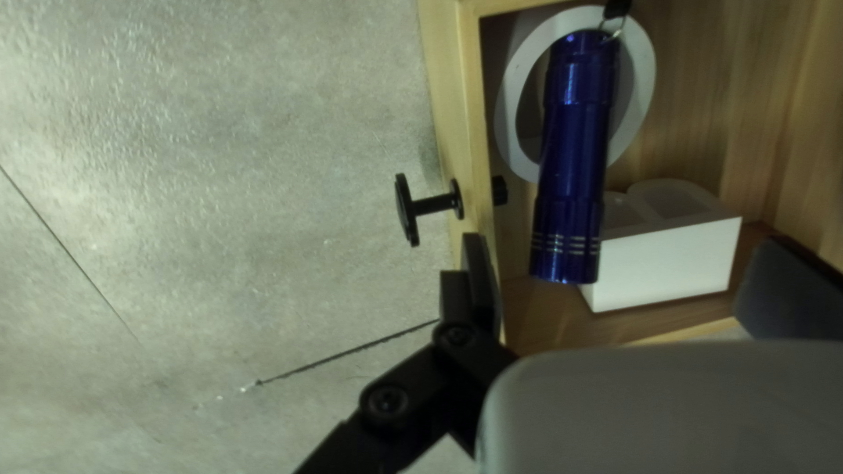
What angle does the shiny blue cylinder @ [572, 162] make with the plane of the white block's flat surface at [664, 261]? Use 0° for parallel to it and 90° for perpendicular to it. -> 21 deg.
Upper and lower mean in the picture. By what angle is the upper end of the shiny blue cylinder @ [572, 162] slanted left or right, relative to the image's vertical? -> 6 deg right.
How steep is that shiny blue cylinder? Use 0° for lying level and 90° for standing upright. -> 21 deg.
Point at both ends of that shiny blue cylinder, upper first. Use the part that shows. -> [585, 30] and [560, 282]
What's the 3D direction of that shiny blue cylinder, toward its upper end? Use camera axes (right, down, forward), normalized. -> [0.06, -0.99, -0.12]
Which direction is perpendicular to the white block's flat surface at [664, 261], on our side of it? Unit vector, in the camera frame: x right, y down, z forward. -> [0.05, 0.48, -0.88]
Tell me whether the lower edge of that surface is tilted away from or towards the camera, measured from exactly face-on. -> Away.
